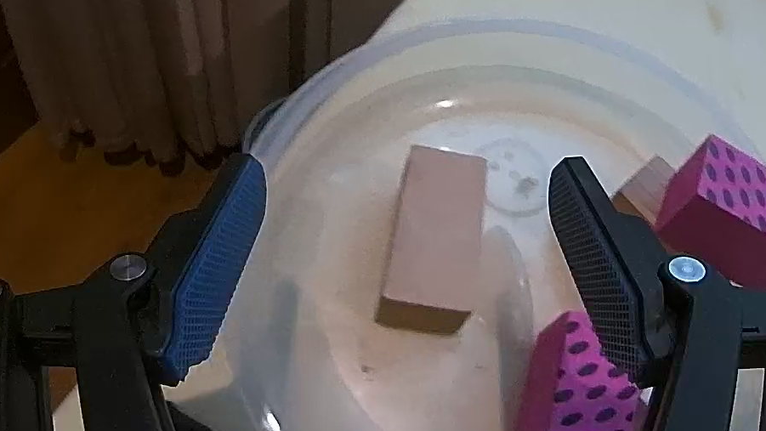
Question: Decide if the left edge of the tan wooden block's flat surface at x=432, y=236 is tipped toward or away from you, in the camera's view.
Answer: Toward.

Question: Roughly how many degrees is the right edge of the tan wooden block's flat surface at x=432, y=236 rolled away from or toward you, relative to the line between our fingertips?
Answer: 8° away.

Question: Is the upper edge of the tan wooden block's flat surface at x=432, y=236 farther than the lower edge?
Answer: Yes.

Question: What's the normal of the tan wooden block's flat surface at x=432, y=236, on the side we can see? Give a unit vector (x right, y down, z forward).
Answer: [0.12, -0.45, -0.89]

